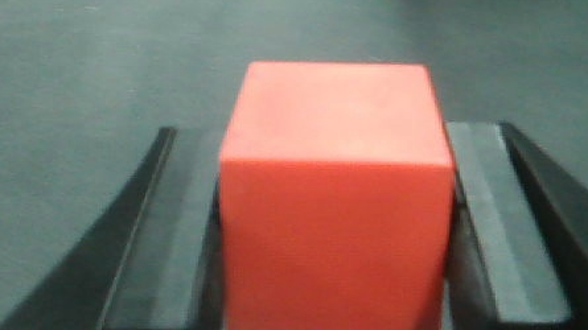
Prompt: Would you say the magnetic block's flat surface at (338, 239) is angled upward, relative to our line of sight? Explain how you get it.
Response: Normal (right, down, forward): (-0.04, 0.59, -0.80)
Result: No

